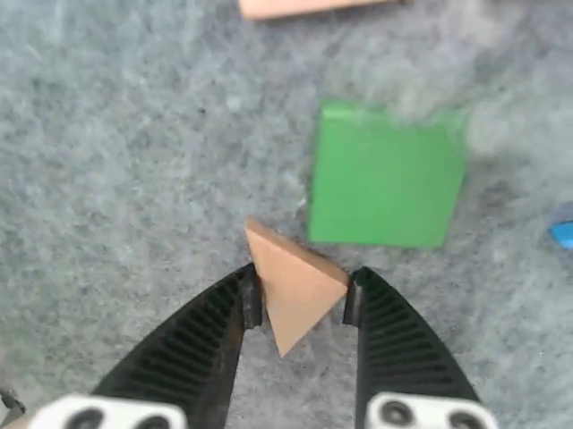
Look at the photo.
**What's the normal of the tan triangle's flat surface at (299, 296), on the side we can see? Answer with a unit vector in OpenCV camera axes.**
[-0.18, 0.37, -0.91]

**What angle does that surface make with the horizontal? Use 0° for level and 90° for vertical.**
10 degrees.

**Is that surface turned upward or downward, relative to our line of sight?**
Downward.

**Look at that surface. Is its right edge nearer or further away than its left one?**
Nearer.

